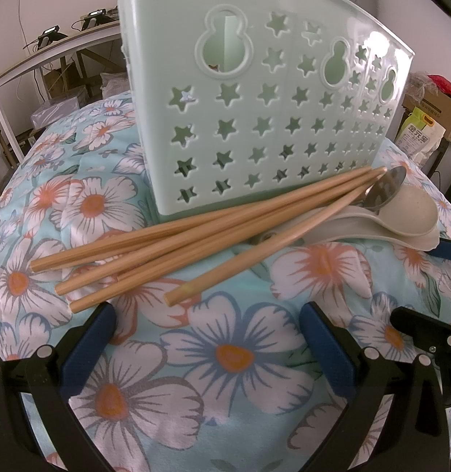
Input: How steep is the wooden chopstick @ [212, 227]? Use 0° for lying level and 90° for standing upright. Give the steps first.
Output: Ends: left [56, 291]; right [370, 168]
Axis, right to left (right, down, forward): [-0.89, 0.36, -0.28]
Up: [0.07, -0.63, -0.77]
Result: 4°
